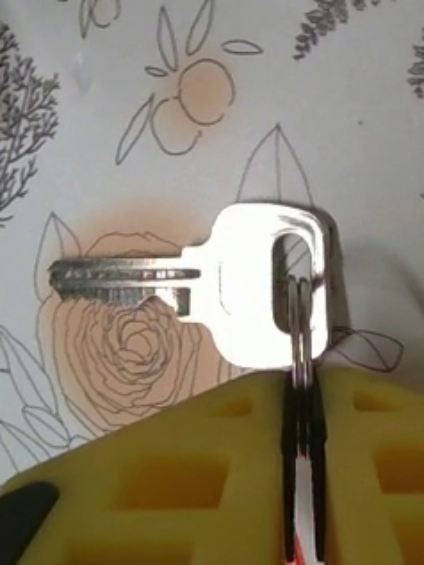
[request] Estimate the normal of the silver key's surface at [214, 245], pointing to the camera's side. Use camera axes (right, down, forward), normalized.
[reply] [-0.49, 0.15, -0.86]
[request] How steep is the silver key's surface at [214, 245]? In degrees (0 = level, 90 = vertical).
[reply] 2°
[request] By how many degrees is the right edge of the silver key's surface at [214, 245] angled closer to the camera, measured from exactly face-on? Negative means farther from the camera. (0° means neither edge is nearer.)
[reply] 29
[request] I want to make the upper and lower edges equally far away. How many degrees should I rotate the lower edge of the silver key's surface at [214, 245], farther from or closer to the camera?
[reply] Turn it 7° closer to the camera
